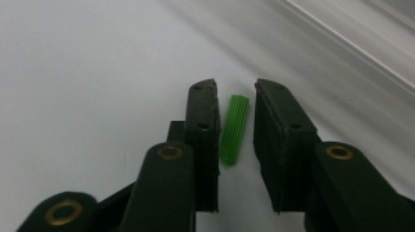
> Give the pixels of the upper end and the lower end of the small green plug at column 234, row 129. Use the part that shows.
column 241, row 94 and column 226, row 165
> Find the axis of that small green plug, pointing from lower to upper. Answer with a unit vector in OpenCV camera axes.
[0.23, -0.96, 0.13]
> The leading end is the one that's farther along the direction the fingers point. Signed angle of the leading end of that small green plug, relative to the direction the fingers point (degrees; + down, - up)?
-59
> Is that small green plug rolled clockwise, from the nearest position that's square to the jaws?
Yes.
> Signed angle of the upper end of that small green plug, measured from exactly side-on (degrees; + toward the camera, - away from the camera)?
-6
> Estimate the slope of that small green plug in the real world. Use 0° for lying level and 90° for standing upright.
1°.
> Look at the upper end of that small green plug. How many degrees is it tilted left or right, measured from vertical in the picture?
12° right.
